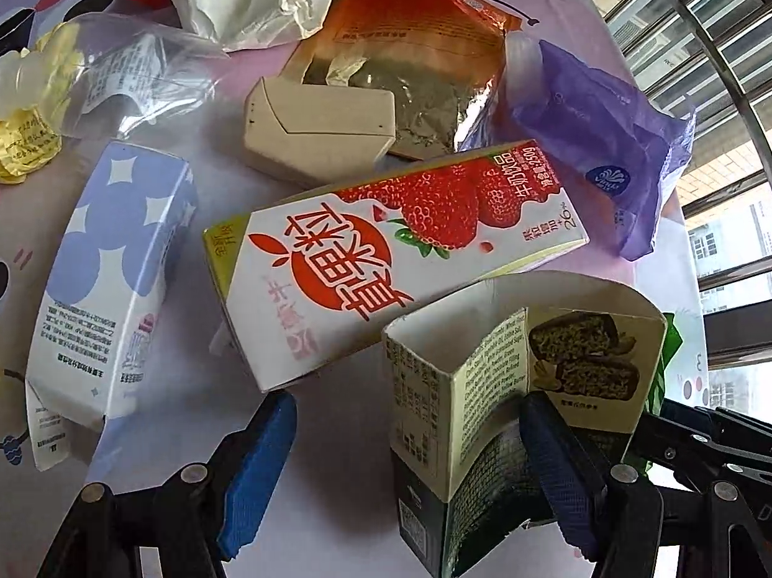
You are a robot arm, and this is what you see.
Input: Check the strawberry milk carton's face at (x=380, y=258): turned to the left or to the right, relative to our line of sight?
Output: To the right
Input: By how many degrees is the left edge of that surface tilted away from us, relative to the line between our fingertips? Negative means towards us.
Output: -15
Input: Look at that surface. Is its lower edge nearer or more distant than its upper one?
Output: Nearer
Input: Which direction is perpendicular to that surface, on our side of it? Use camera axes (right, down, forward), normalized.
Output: [0.23, -0.26, -0.94]
